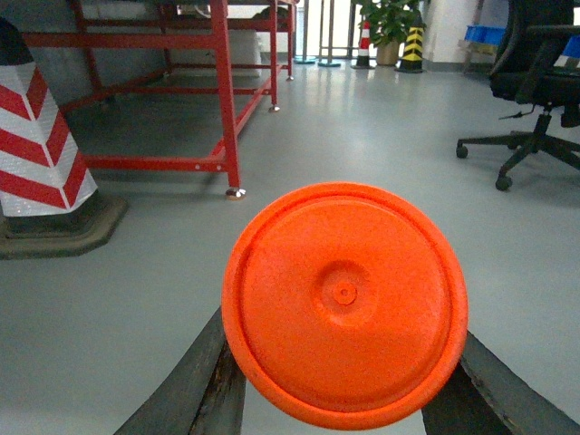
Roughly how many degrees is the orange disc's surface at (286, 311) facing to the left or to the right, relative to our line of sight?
left by 4 deg
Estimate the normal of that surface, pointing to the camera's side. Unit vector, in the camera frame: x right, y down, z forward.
x=-0.07, y=-0.17, z=-0.98
